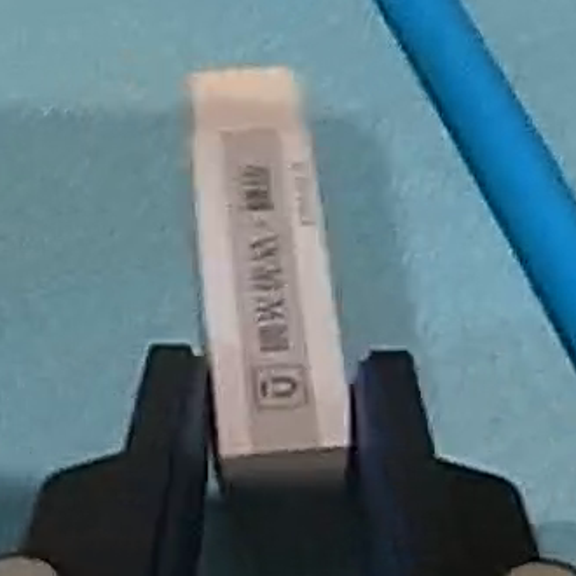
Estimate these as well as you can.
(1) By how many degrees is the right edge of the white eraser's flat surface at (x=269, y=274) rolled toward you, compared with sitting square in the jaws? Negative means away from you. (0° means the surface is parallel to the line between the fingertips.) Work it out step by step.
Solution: Normal (right, down, forward): [0.01, -0.40, -0.92]
Line between the fingertips: [1.00, 0.00, 0.01]
Result: 0
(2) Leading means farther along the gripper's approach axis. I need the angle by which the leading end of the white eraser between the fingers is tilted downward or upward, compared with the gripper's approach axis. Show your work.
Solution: Ends: upper (x=242, y=65); lower (x=292, y=493)
Axis, lower to upper (right, down, forward): [-0.11, -0.91, 0.40]
Fingers: [-0.01, -0.42, 0.91]
Result: Up by 42°.
